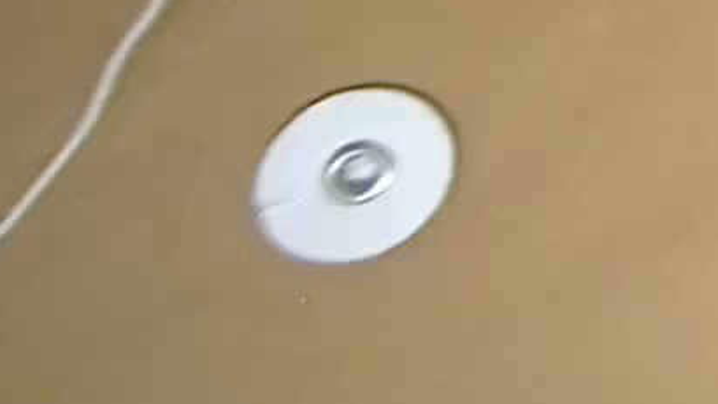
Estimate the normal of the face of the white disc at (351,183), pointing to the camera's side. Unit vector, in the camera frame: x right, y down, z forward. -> (-0.37, 0.24, -0.90)
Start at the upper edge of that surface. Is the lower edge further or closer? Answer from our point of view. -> further
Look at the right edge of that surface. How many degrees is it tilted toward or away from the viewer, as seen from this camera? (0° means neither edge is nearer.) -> toward the viewer by 23 deg
